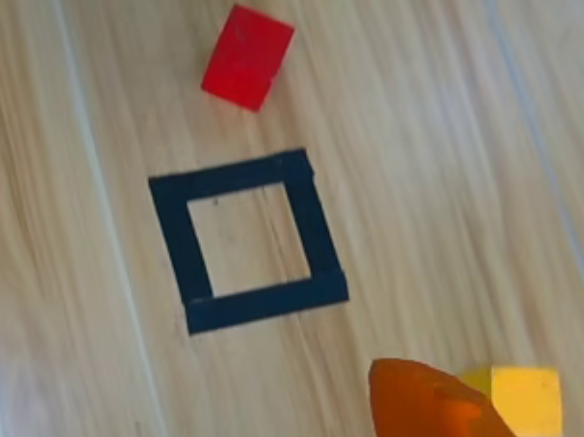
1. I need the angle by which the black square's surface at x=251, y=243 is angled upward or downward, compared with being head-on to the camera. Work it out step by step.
Normal (right, down, forward): [0.27, -0.34, -0.90]
Result: Upward by 19 deg
